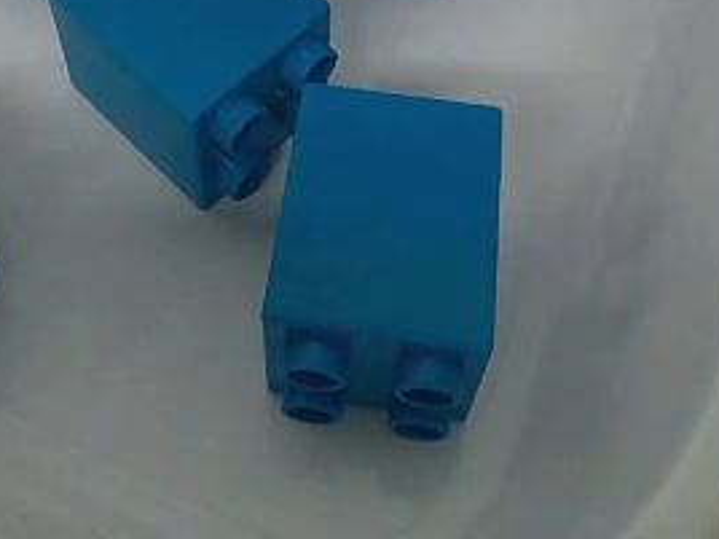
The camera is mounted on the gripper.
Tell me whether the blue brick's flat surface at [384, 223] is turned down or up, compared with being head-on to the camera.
up
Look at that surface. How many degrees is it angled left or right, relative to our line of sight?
2 degrees right
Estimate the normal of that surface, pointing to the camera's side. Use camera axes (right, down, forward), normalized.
[0.02, -0.36, -0.93]
